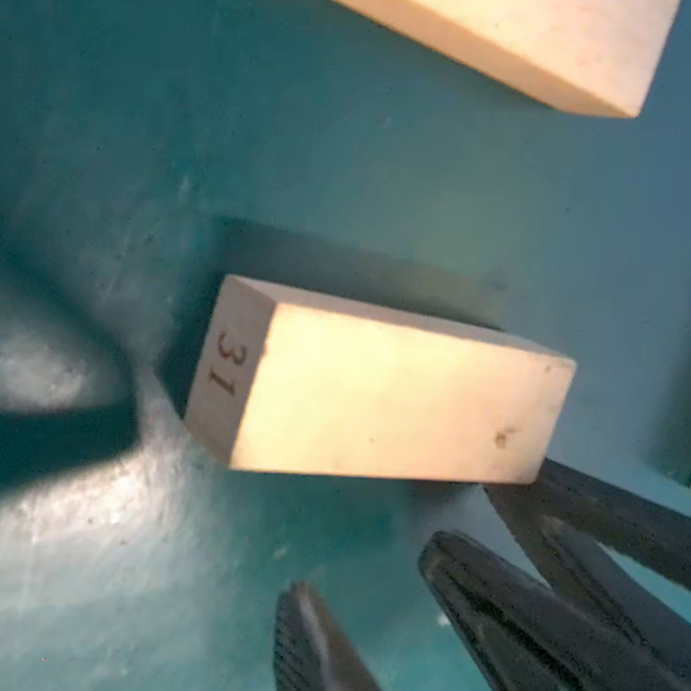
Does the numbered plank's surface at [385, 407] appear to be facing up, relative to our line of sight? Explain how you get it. Normal (right, down, forward): x=0.63, y=0.37, z=-0.68
Result: No
